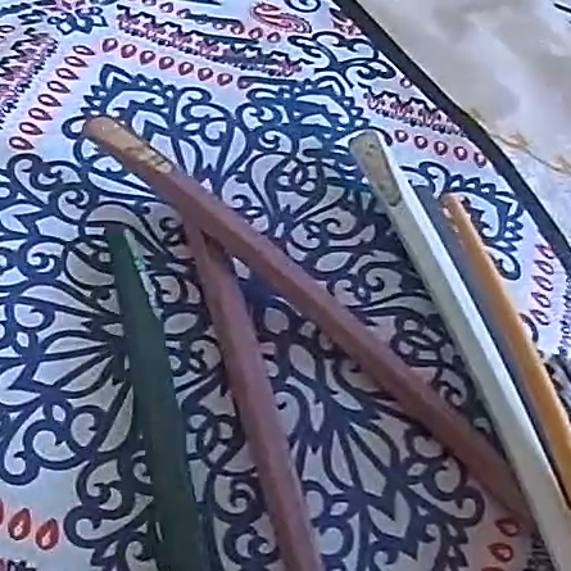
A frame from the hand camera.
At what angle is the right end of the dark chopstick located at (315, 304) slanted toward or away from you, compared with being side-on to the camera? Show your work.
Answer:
Ends: right (528, 506); left (88, 118)
Axis, left to right (right, down, forward): (0.74, 0.65, -0.15)
Result: 7 degrees toward me.
